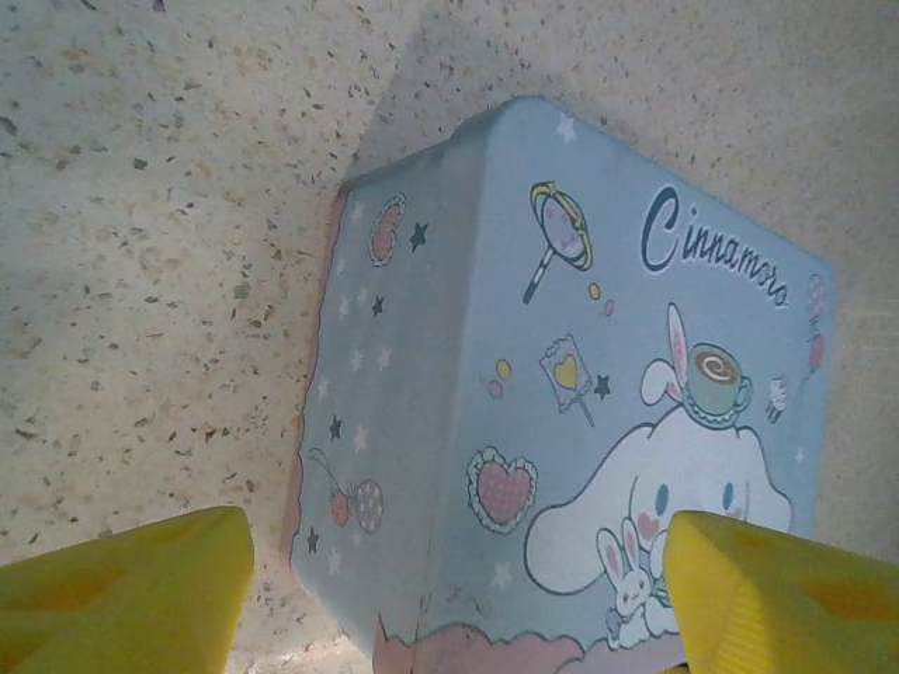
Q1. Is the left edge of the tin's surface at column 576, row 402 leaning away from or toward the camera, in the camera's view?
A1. toward

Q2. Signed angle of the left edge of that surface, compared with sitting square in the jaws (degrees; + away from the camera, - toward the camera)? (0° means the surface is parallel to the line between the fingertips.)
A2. -37

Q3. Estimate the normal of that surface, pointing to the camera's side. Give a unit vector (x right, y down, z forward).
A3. (0.59, 0.05, -0.81)

